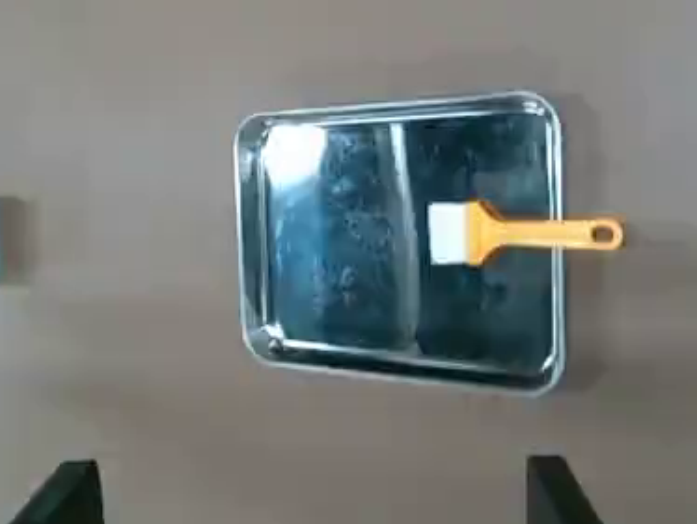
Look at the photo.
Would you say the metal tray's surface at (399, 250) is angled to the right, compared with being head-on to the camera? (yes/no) no
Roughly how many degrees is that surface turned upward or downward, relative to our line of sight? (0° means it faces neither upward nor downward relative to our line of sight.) 8 degrees downward
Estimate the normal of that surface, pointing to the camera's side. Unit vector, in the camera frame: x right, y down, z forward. x=-0.51, y=0.13, z=-0.85
